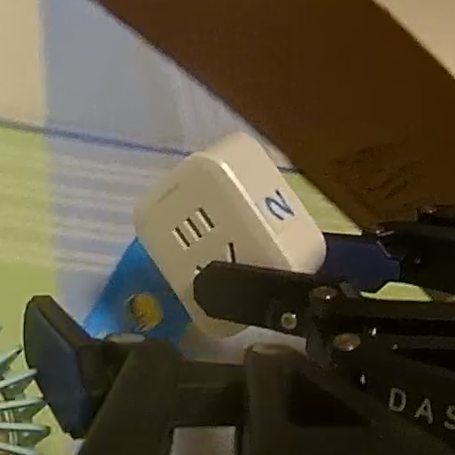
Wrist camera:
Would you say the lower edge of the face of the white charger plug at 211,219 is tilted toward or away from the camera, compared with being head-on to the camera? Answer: Away
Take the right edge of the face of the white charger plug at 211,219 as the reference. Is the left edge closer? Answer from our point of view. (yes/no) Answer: No
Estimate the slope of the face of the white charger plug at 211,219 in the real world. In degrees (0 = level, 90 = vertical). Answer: 77°
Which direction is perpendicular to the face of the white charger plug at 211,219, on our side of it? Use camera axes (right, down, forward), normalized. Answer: (-0.41, 0.31, -0.85)
